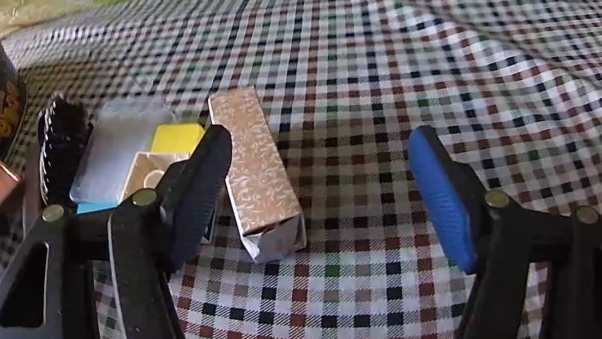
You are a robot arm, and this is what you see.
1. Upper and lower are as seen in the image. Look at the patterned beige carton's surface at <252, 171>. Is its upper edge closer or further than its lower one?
further
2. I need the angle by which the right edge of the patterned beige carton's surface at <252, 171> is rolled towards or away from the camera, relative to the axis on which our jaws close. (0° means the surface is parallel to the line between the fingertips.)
5° towards the camera
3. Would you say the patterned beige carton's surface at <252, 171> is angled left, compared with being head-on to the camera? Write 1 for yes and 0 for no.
1
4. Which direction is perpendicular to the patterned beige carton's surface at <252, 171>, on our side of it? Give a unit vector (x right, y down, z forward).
[-0.12, -0.52, -0.85]
